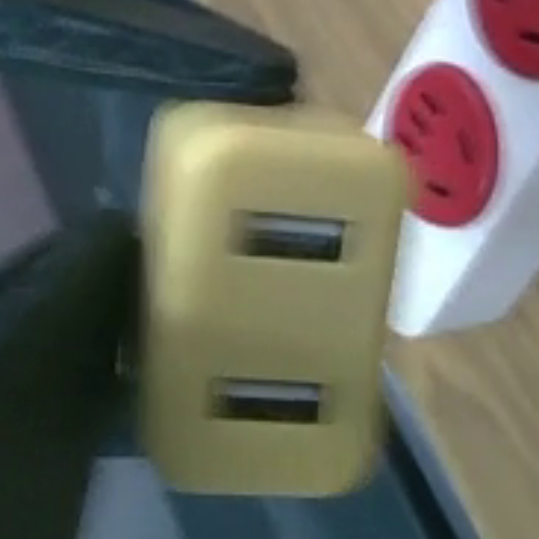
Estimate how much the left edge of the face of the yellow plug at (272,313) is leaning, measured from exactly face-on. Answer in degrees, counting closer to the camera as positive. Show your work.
Normal (right, down, forward): [0.10, 0.25, -0.96]
Result: 6

